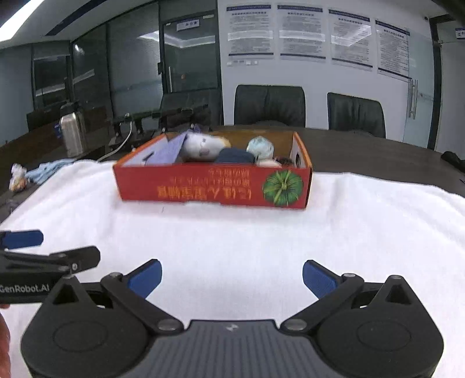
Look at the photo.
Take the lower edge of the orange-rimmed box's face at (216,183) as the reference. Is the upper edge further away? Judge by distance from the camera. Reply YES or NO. NO
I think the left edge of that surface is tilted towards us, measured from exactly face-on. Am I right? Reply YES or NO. NO
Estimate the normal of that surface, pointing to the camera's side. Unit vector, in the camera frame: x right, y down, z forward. [-0.16, 0.48, -0.86]
